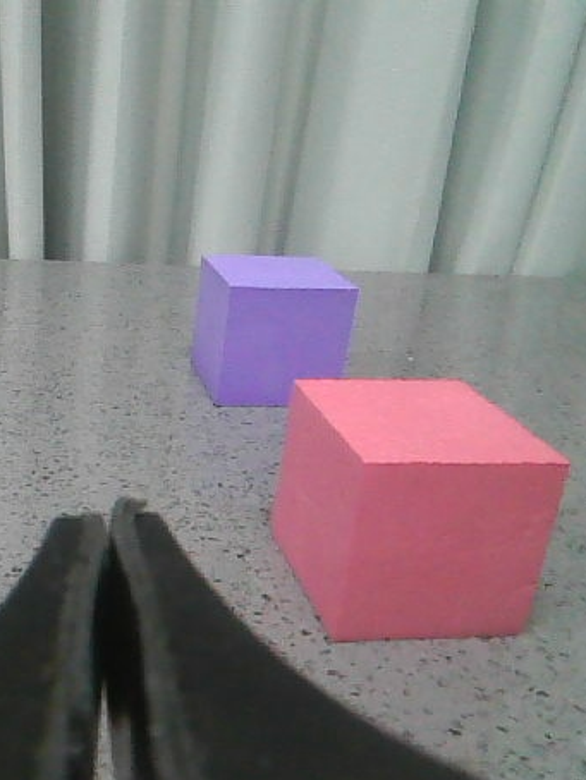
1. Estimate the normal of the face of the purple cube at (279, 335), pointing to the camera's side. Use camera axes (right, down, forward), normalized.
[0.27, 0.42, -0.87]
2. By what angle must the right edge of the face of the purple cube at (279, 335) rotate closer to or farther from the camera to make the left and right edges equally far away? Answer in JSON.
{"turn": "closer", "degrees": 16}
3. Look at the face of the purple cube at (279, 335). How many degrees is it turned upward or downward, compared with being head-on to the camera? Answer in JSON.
{"direction": "down", "degrees": 22}
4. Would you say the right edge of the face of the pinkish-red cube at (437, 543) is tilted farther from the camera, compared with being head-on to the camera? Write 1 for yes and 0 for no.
1
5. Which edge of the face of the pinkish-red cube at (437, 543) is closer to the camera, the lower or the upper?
upper
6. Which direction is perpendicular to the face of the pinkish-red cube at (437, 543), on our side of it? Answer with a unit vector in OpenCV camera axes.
[0.28, 0.40, -0.87]
